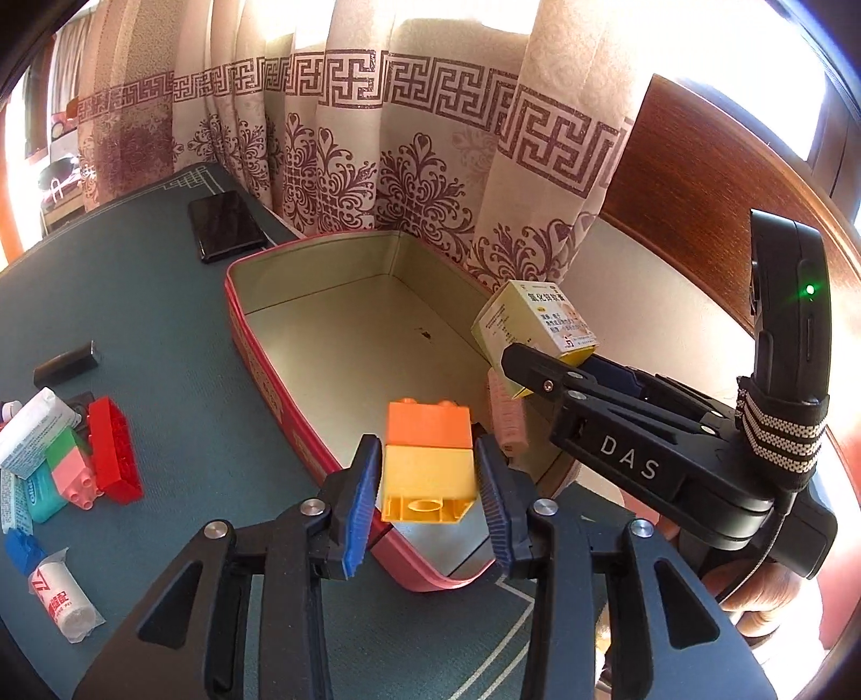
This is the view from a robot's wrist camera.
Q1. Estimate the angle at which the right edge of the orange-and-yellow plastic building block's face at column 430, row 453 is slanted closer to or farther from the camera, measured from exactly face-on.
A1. 2 deg farther

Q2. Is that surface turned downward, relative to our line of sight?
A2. no

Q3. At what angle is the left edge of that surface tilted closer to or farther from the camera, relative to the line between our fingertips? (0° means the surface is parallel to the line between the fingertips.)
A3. 1 deg closer

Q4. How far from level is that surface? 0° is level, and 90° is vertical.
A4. 13 deg

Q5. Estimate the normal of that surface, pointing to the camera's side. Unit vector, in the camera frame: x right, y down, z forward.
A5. (0.04, -0.63, -0.77)

